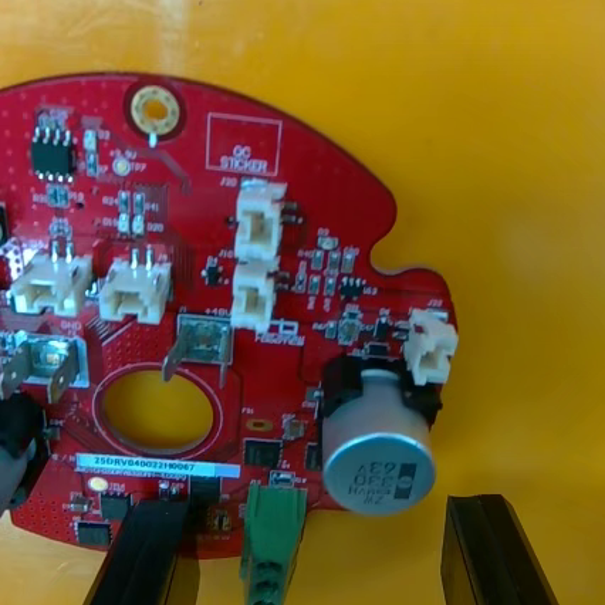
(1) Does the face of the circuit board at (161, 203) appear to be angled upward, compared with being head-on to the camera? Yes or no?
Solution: No.
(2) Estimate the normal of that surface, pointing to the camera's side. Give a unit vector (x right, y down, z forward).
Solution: [-0.01, 0.51, -0.86]
